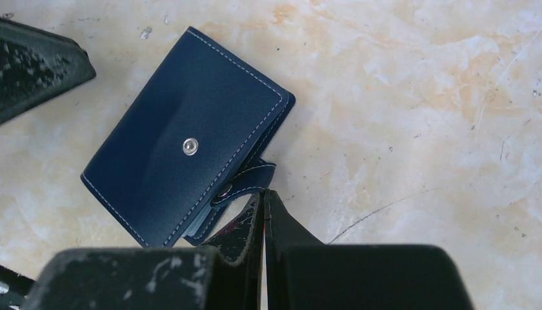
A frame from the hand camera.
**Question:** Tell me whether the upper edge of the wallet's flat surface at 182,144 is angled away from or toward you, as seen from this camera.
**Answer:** Away

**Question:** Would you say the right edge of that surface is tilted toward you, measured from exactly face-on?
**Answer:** Yes

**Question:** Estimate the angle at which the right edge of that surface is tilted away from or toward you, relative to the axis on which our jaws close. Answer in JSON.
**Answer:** {"direction": "toward", "degrees": 7}

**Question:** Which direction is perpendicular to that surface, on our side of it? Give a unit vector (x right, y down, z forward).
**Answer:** x=-0.12, y=-0.13, z=-0.98

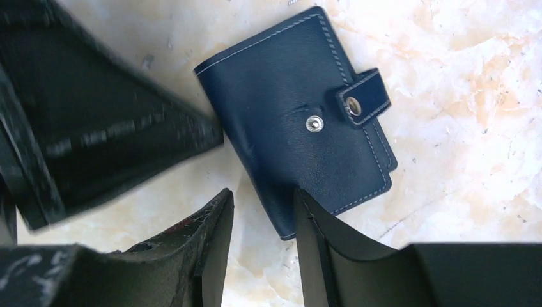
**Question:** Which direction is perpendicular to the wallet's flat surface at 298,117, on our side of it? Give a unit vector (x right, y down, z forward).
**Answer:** x=0.07, y=0.10, z=-0.99

